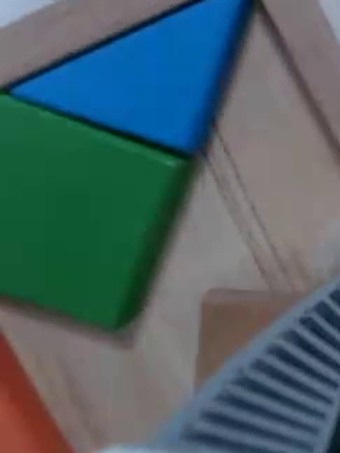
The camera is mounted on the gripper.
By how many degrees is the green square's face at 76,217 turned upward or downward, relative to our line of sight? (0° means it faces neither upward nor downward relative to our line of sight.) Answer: Down by 8 degrees.
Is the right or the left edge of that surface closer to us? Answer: Right.
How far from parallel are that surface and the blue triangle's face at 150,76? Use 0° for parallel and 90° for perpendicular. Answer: 6 degrees.
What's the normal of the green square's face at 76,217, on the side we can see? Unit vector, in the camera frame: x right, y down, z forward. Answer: [-0.29, 0.15, -0.95]
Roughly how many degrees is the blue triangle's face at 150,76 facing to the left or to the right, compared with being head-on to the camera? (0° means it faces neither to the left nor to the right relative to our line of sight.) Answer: Left by 19 degrees.
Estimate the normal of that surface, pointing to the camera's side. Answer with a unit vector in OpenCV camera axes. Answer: [-0.30, 0.05, -0.95]
